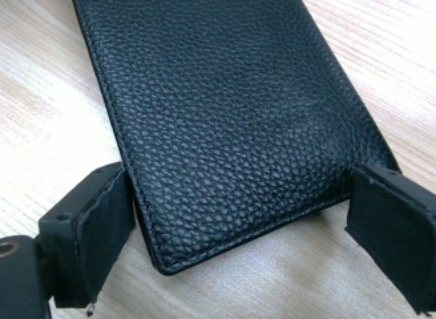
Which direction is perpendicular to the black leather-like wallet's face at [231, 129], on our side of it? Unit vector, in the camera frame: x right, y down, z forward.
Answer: [0.11, -0.36, -0.93]
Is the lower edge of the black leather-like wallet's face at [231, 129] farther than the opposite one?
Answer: no
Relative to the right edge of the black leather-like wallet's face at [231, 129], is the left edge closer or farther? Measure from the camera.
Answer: closer
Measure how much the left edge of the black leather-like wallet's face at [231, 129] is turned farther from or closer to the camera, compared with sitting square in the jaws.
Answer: 5° closer to the camera
